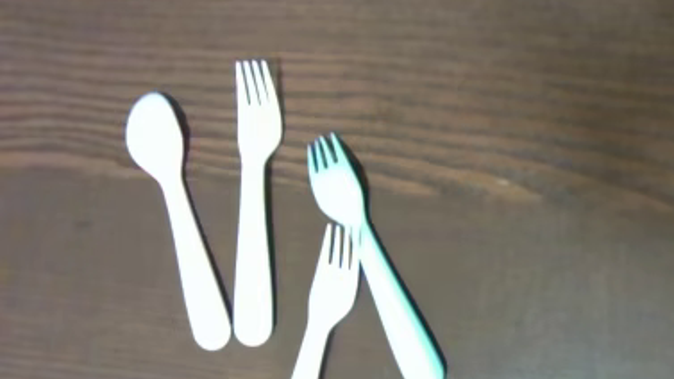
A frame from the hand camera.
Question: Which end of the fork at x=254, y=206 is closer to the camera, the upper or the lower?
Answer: The lower end

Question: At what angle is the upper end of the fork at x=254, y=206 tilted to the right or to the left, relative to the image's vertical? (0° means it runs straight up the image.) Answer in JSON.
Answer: {"direction": "right", "degrees": 1}

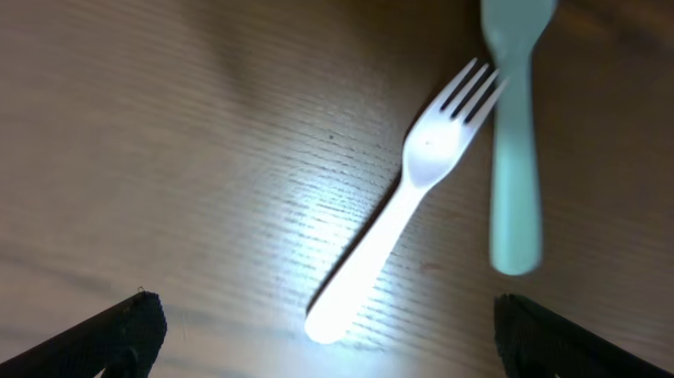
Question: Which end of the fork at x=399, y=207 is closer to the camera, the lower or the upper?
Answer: The upper end

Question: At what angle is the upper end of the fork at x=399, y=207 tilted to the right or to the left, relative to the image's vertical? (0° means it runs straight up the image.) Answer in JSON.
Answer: {"direction": "right", "degrees": 31}

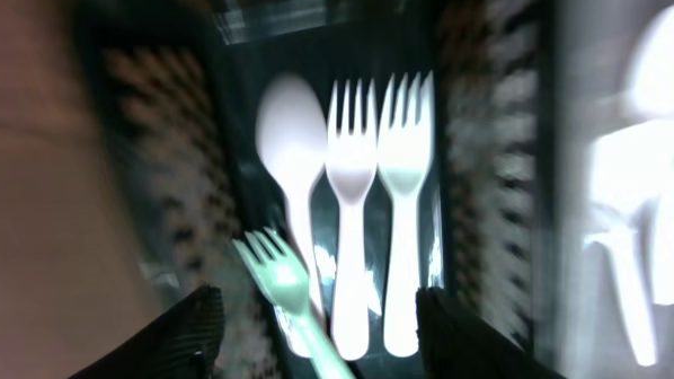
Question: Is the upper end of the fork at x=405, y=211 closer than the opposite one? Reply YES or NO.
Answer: YES

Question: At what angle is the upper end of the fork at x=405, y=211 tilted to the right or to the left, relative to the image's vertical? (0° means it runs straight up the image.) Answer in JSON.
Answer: {"direction": "right", "degrees": 2}

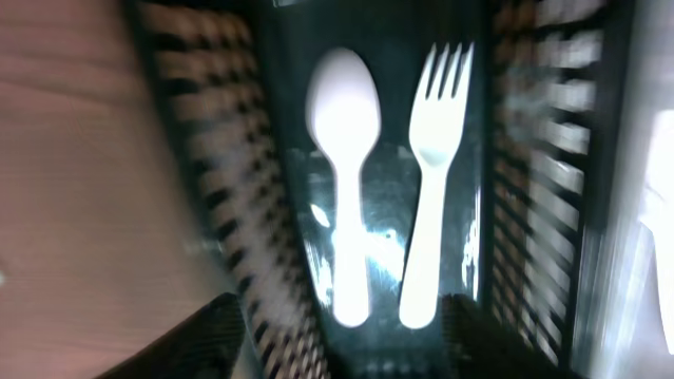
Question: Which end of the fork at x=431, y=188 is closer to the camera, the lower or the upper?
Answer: The upper end

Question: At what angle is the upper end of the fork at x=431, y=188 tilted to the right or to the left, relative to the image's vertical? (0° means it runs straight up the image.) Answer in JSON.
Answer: {"direction": "right", "degrees": 6}

